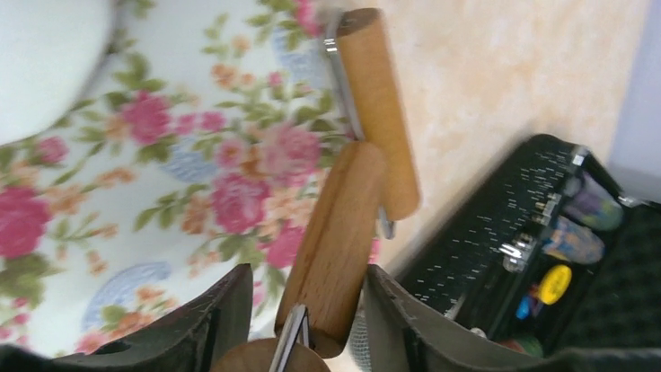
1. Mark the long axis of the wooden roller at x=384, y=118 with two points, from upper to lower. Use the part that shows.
x=353, y=10 and x=411, y=216
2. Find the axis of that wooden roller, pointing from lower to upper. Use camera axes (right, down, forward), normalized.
[-0.33, -0.79, -0.51]
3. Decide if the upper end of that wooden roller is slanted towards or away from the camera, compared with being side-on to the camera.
Towards
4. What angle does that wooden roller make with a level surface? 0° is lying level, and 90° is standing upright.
5 degrees
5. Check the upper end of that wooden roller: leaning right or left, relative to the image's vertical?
Left
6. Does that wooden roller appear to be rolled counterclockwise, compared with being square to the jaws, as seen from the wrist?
Yes
